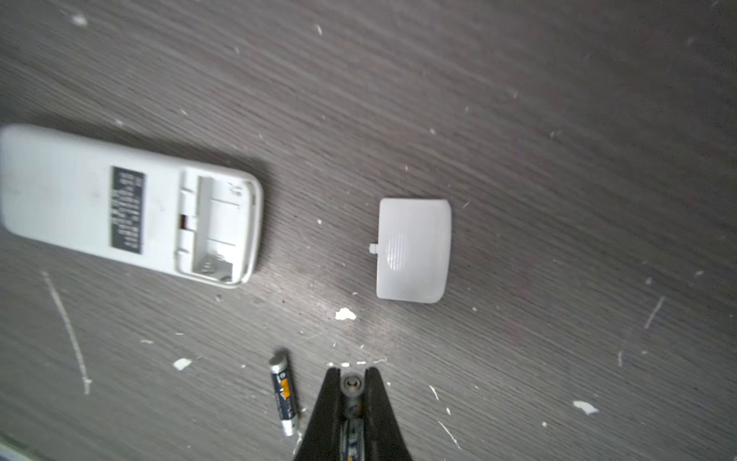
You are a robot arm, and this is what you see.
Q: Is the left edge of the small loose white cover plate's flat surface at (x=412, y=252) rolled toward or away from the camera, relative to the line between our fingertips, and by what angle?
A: 9° away.
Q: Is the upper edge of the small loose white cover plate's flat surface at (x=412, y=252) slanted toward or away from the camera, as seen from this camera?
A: Toward.
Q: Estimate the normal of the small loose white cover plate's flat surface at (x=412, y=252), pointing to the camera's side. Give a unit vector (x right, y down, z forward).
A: x=-0.10, y=0.15, z=-0.98
